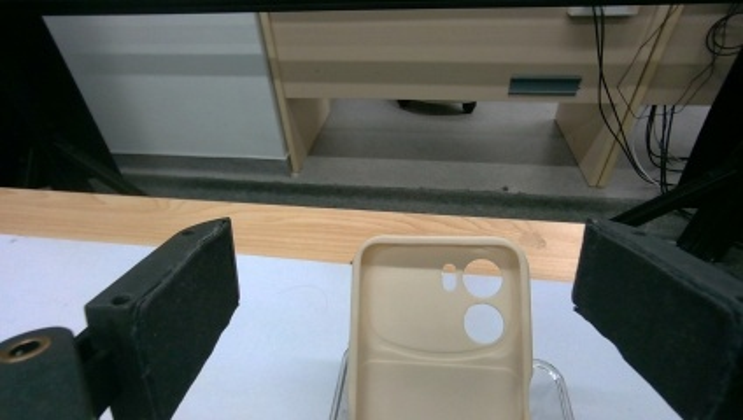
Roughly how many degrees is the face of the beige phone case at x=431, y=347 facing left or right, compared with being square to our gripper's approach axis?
7 deg left
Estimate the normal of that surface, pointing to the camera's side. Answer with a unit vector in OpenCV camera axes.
x=-0.10, y=-0.26, z=-0.96
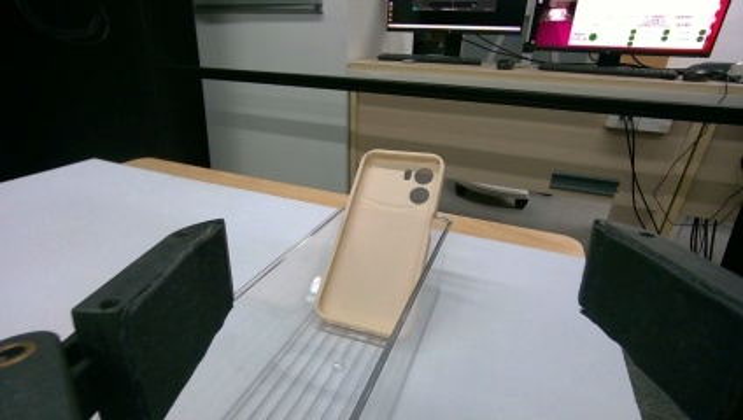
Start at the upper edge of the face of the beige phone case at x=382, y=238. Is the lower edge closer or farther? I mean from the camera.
Closer
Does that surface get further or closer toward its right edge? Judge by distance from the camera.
Closer
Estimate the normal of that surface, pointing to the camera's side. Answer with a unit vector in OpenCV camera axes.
x=-0.16, y=-0.51, z=-0.85
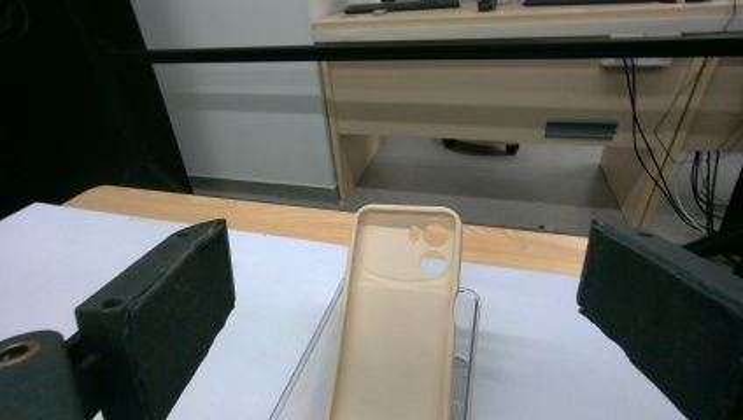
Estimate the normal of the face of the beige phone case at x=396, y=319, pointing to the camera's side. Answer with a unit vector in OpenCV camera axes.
x=-0.19, y=-0.36, z=-0.91
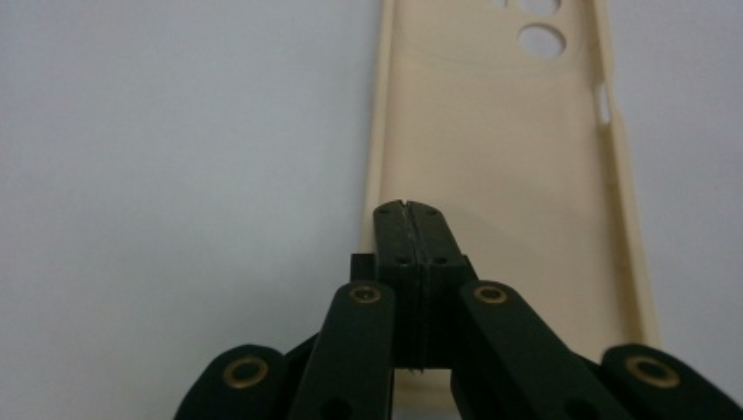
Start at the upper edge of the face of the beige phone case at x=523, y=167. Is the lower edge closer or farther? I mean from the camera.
Closer
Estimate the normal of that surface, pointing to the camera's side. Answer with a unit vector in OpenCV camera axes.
x=0.05, y=-0.35, z=-0.94
